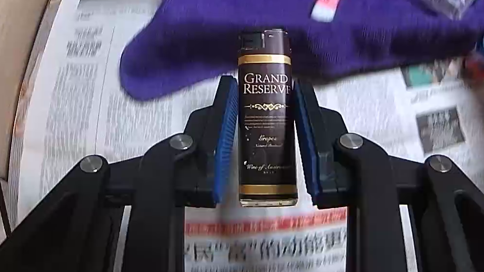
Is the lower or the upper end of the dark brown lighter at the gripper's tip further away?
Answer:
the upper end
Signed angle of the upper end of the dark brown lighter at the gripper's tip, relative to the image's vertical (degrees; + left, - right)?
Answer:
2
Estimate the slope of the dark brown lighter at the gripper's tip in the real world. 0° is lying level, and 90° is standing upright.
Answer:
5°
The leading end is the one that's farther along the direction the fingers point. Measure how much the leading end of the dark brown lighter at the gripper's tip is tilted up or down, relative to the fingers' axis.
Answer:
up by 42°
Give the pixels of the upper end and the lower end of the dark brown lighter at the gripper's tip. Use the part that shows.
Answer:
column 263, row 29 and column 268, row 206
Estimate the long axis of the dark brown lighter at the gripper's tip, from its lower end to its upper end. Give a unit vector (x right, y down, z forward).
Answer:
[0.00, -0.99, 0.16]
